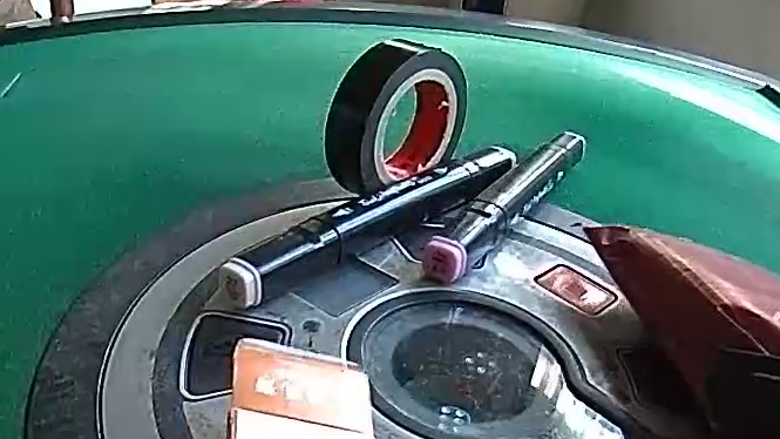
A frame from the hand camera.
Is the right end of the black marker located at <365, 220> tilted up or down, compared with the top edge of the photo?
up
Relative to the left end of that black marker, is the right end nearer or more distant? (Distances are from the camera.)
more distant
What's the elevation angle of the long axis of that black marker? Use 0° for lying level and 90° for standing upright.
1 degree
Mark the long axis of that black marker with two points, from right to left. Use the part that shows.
<516, 158> and <216, 290>
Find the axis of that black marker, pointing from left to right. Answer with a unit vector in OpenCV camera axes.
x=0.67, y=-0.31, z=0.68
